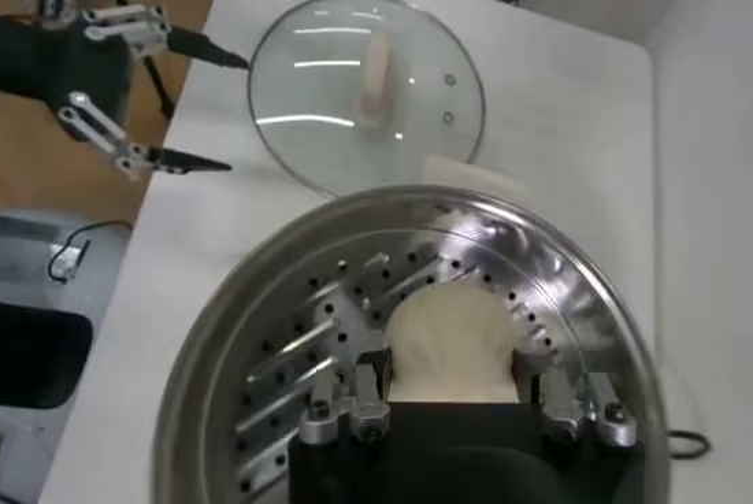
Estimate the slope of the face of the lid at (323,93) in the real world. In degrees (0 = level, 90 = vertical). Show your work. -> Normal (right, down, forward): (0.07, -0.25, -0.97)
Up: (0.08, -0.26, -0.96)
Result: 1 degree.
